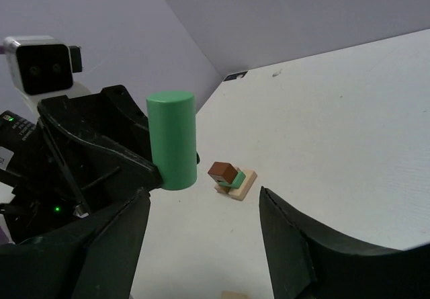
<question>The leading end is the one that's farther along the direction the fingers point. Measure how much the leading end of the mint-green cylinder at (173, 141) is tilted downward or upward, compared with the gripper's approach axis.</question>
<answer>upward by 65 deg</answer>
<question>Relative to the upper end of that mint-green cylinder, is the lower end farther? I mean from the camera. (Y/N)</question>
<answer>Y</answer>
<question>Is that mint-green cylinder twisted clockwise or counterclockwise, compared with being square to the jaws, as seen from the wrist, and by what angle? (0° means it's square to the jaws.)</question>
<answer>counterclockwise by 3 deg</answer>
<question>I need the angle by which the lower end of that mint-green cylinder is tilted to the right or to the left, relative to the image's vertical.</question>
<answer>to the right by 7 deg</answer>
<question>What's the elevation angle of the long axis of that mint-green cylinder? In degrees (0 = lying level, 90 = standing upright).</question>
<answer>54 deg</answer>
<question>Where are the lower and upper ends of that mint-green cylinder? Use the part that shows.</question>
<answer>(178, 189) and (167, 91)</answer>
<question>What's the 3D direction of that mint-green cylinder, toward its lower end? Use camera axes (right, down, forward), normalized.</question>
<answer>[0.04, 0.92, 0.38]</answer>
